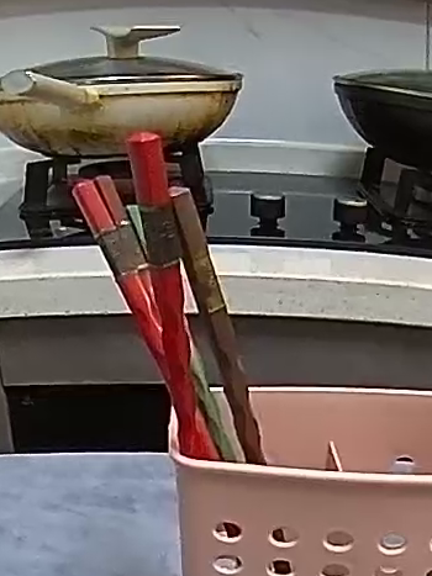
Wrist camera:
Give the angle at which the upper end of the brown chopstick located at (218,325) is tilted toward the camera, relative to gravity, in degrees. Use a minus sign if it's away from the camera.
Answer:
7
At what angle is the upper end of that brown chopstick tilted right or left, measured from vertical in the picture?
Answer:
Left by 16 degrees
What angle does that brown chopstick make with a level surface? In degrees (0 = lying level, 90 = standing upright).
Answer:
76 degrees
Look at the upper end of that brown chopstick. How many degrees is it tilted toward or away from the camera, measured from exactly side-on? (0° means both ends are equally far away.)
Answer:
Toward by 29 degrees
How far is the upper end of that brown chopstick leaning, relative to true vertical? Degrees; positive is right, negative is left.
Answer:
-12
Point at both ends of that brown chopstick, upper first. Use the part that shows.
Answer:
(176,187) and (254,466)
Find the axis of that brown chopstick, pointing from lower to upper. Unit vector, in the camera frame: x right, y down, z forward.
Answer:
(-0.23, -0.88, -0.42)
